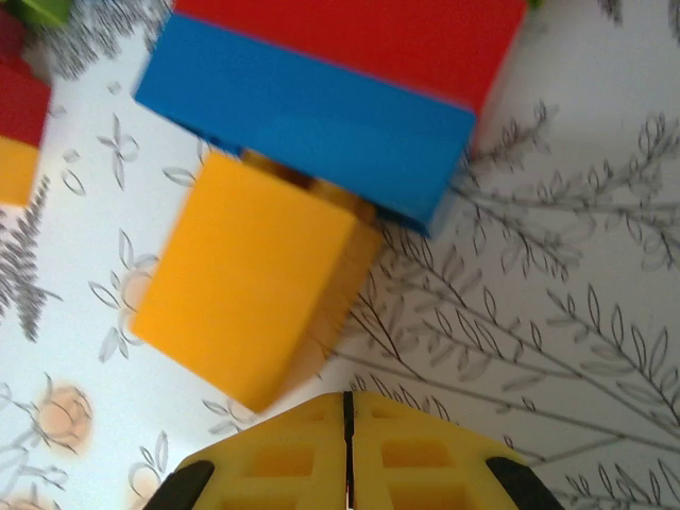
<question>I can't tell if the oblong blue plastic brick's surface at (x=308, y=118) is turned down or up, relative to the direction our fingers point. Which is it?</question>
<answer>Up.</answer>
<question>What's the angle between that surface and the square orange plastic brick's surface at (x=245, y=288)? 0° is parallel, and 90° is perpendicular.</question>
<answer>2 deg.</answer>
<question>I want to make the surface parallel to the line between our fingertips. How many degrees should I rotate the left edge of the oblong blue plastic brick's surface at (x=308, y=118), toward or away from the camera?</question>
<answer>Turn it 14 deg toward the camera.</answer>
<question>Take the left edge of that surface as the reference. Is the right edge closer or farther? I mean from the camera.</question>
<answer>Closer.</answer>
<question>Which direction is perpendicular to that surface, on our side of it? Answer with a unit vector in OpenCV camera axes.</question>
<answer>x=-0.25, y=-0.04, z=-0.97</answer>
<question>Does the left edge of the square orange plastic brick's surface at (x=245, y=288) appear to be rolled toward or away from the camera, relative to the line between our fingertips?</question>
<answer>Away.</answer>
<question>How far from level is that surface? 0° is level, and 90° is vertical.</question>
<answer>2 deg.</answer>
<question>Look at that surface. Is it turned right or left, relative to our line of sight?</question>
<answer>Left.</answer>
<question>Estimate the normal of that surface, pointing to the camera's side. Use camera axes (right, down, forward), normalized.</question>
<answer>x=-0.22, y=-0.06, z=-0.97</answer>
